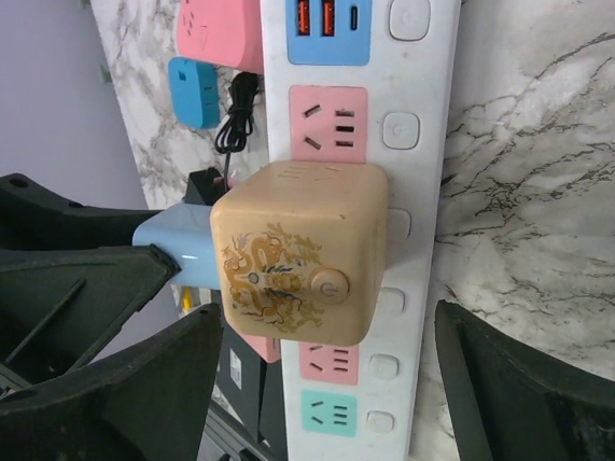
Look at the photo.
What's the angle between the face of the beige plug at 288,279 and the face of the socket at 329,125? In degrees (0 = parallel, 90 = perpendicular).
3°

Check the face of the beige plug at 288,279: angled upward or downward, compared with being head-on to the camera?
down

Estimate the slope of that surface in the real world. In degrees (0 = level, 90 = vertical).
38°

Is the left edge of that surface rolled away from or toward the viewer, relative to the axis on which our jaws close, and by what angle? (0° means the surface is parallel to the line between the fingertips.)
away by 10°

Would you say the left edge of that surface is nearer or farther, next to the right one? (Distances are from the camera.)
farther

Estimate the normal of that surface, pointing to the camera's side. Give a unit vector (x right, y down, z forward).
x=-0.27, y=0.36, z=-0.89

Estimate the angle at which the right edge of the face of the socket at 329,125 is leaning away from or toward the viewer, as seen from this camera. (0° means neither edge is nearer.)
toward by 16°

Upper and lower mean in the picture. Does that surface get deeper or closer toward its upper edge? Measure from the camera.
closer

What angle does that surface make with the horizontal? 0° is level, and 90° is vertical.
35°

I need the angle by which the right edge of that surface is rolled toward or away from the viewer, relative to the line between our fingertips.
toward by 13°

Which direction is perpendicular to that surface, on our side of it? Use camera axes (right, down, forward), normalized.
x=-0.31, y=0.37, z=-0.88

